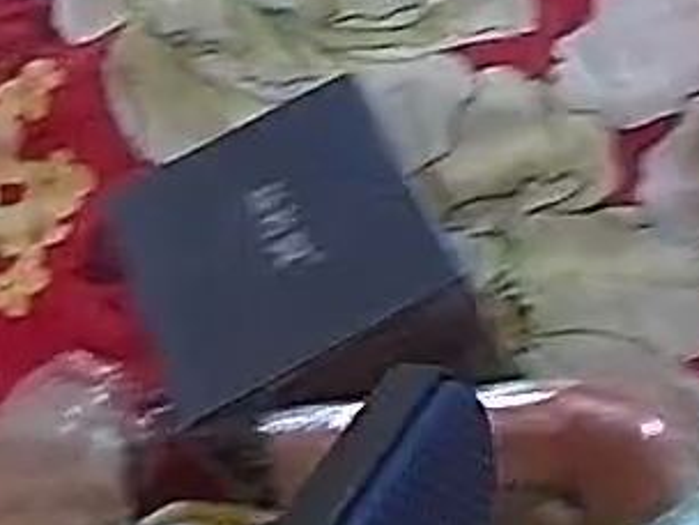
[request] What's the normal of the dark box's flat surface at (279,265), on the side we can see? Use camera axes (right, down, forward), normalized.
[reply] (-0.31, -0.56, -0.77)
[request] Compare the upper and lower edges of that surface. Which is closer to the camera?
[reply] The lower edge.
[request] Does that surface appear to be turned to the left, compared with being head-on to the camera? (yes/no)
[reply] Yes.
